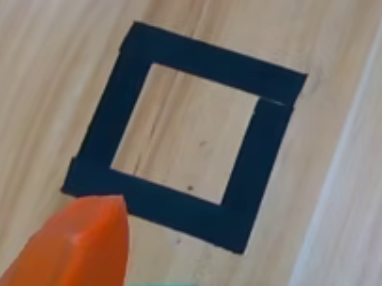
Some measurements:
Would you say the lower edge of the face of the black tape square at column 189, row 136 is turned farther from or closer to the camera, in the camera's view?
closer to the camera
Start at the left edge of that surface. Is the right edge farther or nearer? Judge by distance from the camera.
nearer
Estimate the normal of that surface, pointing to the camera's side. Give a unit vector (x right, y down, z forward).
(-0.21, -0.29, -0.94)
